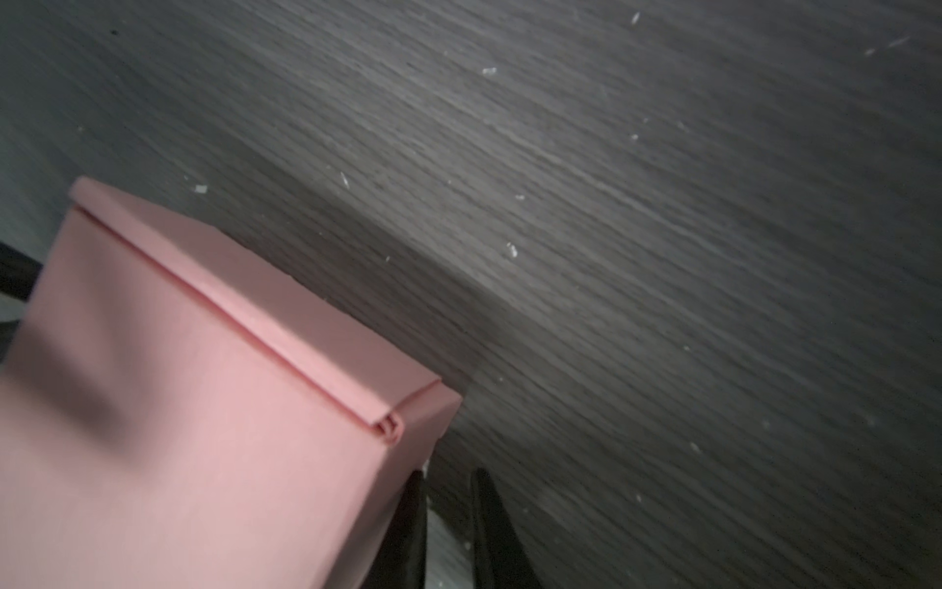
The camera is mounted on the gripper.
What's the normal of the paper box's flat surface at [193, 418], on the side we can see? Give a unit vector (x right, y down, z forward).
(-0.16, -0.08, -0.98)
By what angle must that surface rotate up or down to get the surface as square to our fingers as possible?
Turn it down by 31°.
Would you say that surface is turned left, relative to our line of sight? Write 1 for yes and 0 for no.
1
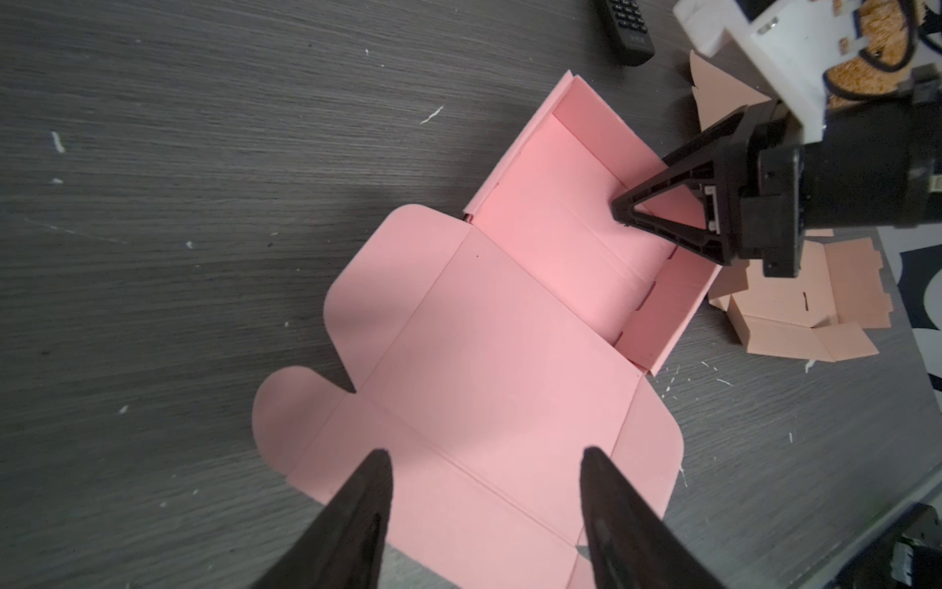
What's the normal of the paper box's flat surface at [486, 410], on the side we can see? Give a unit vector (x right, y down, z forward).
(0.33, -0.09, -0.94)
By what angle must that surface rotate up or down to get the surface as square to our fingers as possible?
Turn it down by 34°.
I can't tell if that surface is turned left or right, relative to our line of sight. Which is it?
Right.
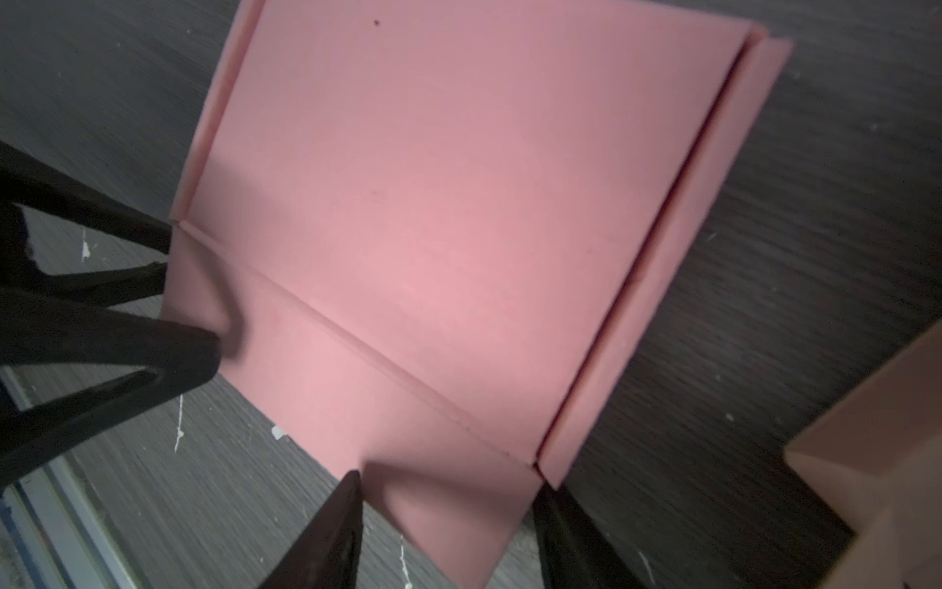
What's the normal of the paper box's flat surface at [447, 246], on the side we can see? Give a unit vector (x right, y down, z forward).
(-0.28, -0.04, -0.96)
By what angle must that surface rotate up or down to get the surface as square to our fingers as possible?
Turn it down by 29°.
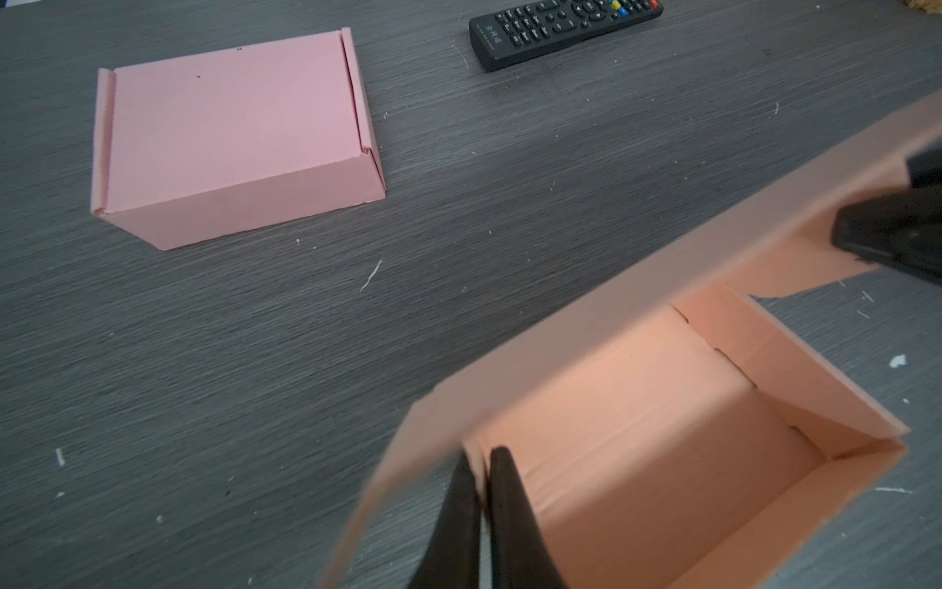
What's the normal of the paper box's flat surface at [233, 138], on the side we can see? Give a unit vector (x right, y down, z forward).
(0.01, -0.28, -0.96)
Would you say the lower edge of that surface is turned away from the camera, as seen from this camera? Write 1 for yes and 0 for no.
0
